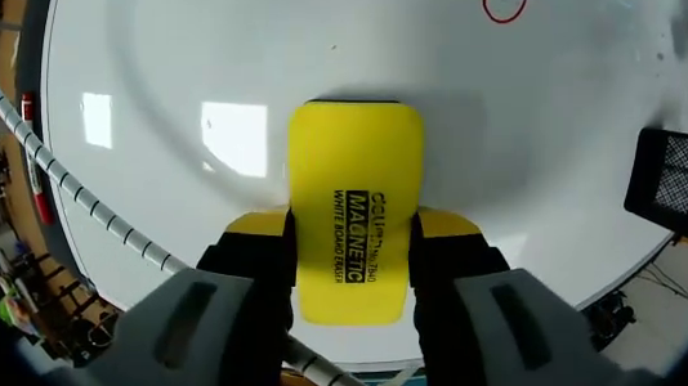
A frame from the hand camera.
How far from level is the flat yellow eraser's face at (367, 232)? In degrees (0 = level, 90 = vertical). 5 degrees
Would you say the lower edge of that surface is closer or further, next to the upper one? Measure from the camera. further
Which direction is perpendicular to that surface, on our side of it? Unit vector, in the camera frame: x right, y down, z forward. x=-0.04, y=0.30, z=-0.95
